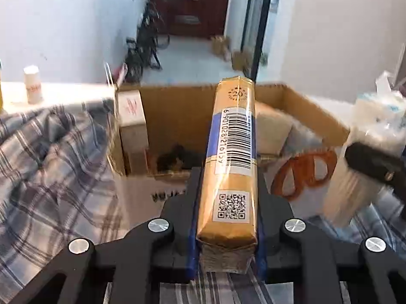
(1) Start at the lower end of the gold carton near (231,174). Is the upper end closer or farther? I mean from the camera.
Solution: Farther
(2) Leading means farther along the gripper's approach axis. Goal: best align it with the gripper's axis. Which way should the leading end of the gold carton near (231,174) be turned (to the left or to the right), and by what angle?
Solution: Turn it 5 degrees left
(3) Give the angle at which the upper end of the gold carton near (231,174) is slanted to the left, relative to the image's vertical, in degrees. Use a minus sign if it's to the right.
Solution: -5
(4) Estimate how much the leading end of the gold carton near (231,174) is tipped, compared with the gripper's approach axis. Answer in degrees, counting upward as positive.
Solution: 22
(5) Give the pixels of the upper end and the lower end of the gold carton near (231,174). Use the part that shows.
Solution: (238,76) and (222,271)
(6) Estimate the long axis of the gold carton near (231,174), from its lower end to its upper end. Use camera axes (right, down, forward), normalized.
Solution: x=0.14, y=-0.73, z=0.67
